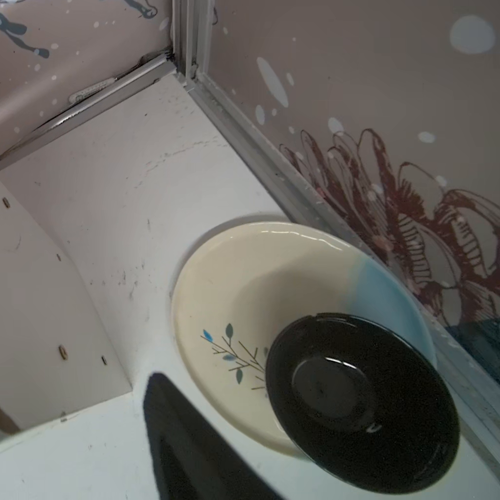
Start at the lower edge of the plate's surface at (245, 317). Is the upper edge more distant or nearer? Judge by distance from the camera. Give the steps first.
Normal (right, down, forward): [0.22, -0.31, -0.93]
Result: More distant.
